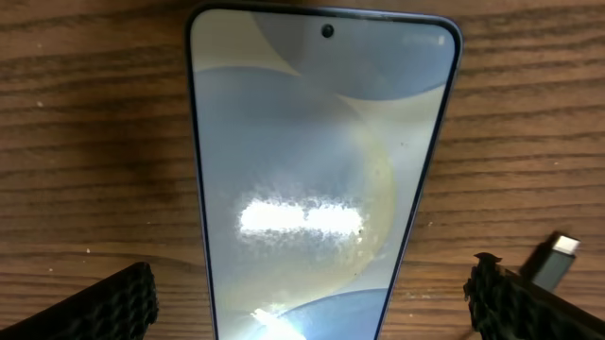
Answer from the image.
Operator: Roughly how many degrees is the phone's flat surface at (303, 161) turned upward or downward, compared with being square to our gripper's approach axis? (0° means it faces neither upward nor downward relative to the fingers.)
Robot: Downward by 1 degree.
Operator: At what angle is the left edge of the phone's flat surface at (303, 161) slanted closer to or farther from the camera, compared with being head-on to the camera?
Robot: Closer to the camera by 3 degrees.
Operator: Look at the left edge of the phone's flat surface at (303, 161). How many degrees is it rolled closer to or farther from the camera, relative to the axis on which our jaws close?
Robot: Closer to the camera by 3 degrees.
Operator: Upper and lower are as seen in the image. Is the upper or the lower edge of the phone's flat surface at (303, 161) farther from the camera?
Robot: The lower edge.
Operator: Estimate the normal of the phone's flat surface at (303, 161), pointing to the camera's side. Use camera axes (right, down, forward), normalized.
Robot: x=0.04, y=0.45, z=-0.89
